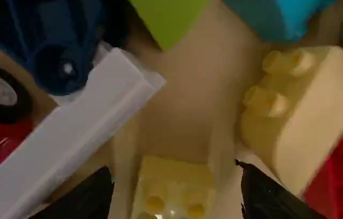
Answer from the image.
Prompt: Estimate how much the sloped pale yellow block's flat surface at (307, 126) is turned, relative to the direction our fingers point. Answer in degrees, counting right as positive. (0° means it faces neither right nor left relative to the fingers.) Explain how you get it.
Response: Normal (right, down, forward): (0.00, 0.24, -0.97)
Fingers: (0.02, -0.48, 0.88)
Result: 1

